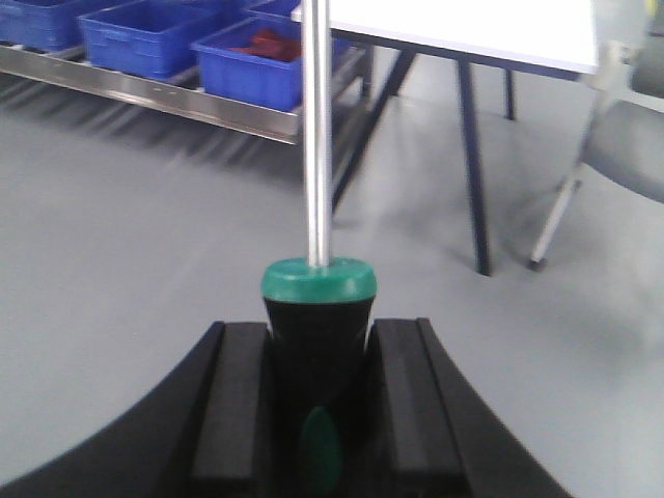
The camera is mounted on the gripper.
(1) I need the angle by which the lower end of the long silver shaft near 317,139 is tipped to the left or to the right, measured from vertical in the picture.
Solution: to the right by 1°
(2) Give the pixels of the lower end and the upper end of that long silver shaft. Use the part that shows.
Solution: 319,266 and 315,0
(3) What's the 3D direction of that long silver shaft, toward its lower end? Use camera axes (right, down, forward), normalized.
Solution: [0.01, 0.99, 0.14]
